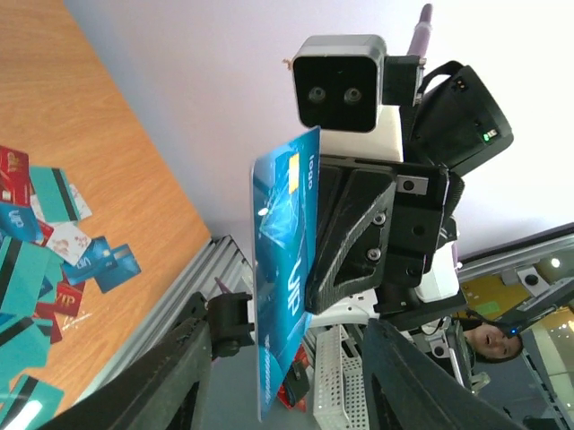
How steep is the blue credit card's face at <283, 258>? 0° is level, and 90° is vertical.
30 degrees

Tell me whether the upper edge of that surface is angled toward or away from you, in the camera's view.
toward

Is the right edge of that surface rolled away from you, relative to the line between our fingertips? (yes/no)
yes

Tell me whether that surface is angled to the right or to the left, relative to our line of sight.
right

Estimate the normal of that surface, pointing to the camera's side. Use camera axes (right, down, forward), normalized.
x=0.92, y=0.15, z=-0.37

